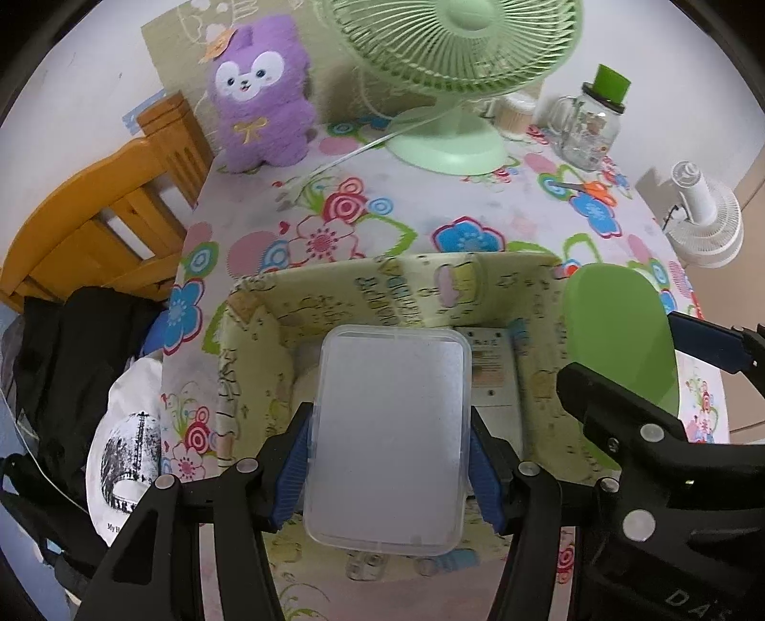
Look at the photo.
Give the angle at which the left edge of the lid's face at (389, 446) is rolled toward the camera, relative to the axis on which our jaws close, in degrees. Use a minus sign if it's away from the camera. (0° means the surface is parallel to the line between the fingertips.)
-5
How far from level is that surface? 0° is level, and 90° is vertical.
4°
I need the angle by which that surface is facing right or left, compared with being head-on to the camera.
3° left
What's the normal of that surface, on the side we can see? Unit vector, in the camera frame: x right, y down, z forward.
(-0.08, -0.42, -0.90)
